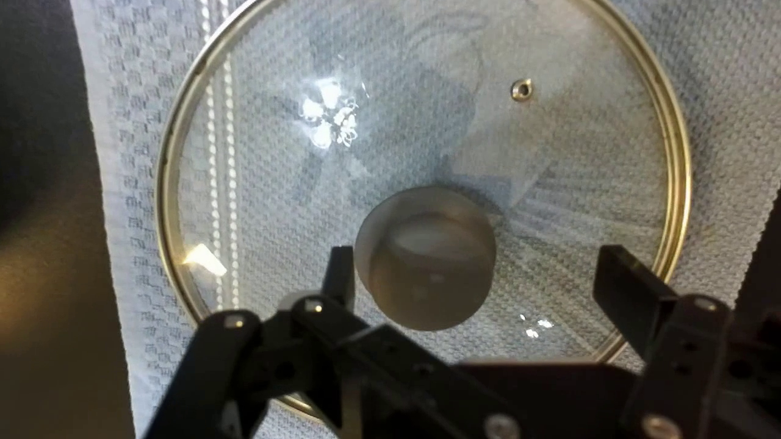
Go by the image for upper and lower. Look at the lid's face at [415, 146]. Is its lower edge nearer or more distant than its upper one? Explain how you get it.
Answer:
Normal (right, down, forward): x=0.01, y=0.34, z=-0.94
Result: More distant.
